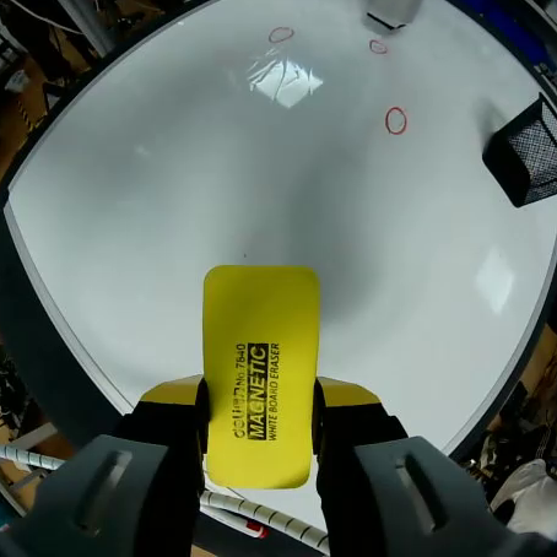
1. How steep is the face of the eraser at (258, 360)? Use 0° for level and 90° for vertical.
9 degrees
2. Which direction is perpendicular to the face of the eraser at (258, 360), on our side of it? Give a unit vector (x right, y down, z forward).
(0.09, -0.16, -0.98)
